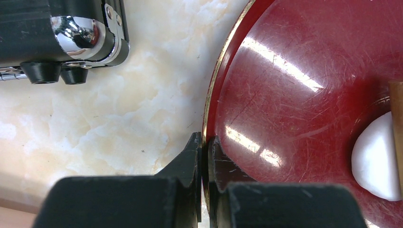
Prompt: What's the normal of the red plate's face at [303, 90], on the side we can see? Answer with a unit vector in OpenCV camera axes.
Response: x=0.01, y=0.13, z=-0.99

